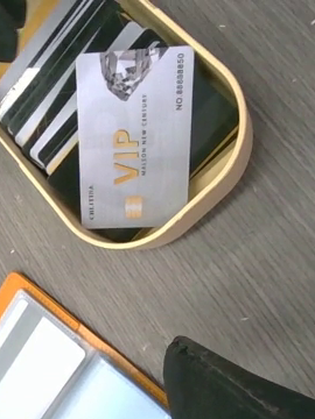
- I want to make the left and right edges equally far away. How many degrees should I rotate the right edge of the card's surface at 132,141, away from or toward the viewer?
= turn it 2 degrees toward the viewer
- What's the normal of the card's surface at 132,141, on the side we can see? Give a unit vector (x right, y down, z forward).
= x=0.08, y=0.22, z=-0.97
